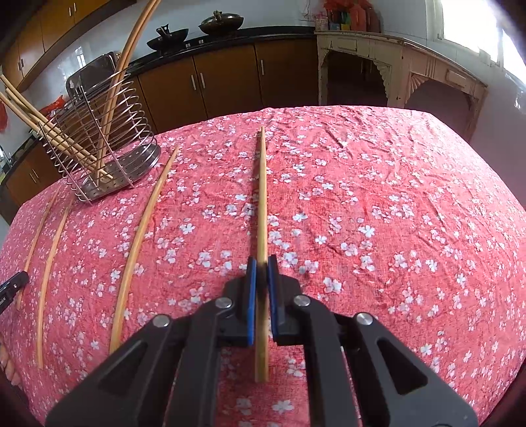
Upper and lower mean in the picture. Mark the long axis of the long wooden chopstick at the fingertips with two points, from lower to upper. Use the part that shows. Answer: (262, 382) and (262, 126)
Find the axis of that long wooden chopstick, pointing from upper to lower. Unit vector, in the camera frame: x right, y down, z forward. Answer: (0.00, 0.75, -0.66)
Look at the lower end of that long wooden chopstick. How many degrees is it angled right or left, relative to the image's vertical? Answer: 0 degrees.
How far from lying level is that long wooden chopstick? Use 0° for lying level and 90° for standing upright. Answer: 1 degree.
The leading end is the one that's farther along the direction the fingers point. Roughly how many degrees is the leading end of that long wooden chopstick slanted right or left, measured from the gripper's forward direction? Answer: 0 degrees.
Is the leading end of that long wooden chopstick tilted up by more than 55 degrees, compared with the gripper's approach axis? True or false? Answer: False.
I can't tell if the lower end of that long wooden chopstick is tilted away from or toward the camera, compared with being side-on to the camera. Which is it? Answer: Toward the camera.
